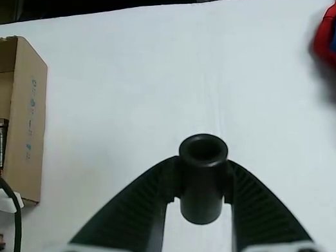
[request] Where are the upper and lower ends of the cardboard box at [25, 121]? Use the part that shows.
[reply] [26, 37] and [24, 206]
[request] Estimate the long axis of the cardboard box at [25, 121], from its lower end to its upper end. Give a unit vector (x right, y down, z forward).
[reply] x=-0.17, y=-0.90, z=0.40
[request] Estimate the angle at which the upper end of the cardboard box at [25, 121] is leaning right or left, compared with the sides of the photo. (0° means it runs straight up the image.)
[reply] Right by 1 degree.
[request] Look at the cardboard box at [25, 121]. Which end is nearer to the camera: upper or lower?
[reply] Lower.
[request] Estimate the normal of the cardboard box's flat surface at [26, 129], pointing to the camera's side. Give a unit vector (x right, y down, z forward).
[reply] x=0.99, y=-0.14, z=-0.08
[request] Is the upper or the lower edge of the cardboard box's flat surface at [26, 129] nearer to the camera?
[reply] Lower.
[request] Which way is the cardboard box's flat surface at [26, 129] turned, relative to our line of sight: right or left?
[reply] Right.
